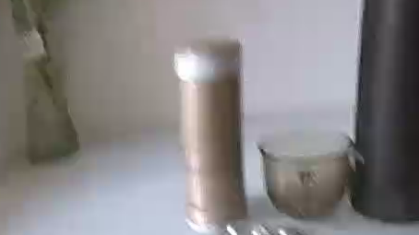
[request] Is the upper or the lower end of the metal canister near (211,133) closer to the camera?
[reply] Upper
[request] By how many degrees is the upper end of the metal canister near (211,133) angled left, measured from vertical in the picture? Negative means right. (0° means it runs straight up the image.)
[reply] 3
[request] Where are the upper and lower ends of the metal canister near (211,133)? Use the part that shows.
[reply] (208,40) and (219,227)
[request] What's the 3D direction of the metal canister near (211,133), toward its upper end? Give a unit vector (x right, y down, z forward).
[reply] [-0.08, -0.96, -0.27]
